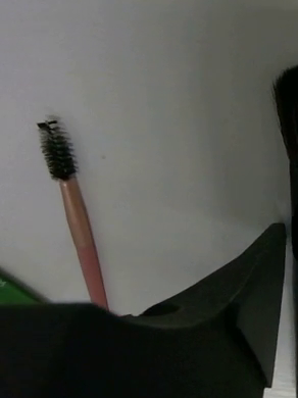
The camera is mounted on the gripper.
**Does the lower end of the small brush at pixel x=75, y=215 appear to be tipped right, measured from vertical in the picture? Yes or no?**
Yes

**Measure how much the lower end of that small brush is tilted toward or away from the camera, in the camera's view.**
Away from the camera by 39 deg

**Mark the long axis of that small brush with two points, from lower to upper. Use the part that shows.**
x=102, y=310 and x=49, y=118

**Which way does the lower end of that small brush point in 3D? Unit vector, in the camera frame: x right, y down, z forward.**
x=0.11, y=0.79, z=0.60

